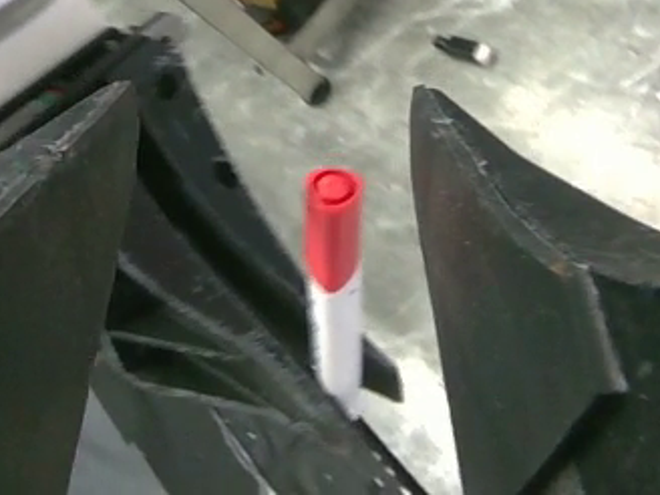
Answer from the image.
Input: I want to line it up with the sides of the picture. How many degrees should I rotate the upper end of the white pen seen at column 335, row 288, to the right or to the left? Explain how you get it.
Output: Ends: upper column 330, row 169; lower column 340, row 418
Result: turn it 2 degrees right
